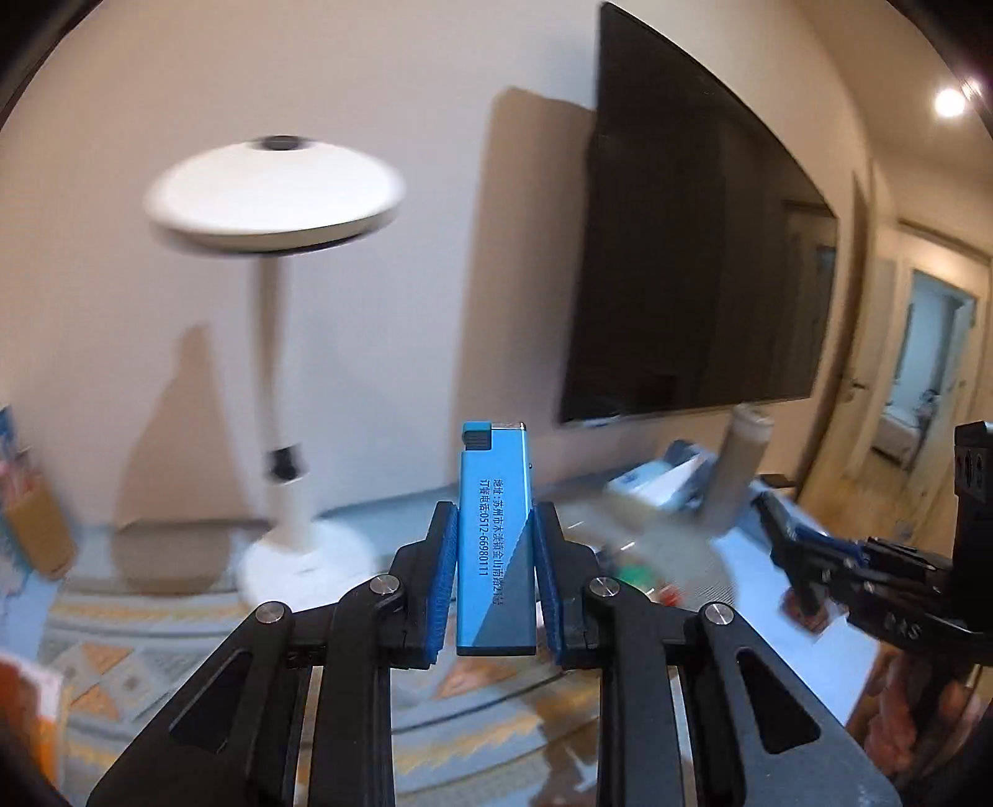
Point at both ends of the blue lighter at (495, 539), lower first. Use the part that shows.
(497, 656) and (493, 421)
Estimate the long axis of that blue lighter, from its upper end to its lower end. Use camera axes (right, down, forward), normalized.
x=0.02, y=0.77, z=-0.64
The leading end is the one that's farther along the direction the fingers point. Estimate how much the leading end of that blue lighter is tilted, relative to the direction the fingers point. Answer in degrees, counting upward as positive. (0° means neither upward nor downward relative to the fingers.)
37
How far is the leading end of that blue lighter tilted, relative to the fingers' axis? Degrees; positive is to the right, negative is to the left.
-1
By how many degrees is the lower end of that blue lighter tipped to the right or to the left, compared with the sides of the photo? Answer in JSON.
{"direction": "right", "degrees": 1}
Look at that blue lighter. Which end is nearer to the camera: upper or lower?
The lower end
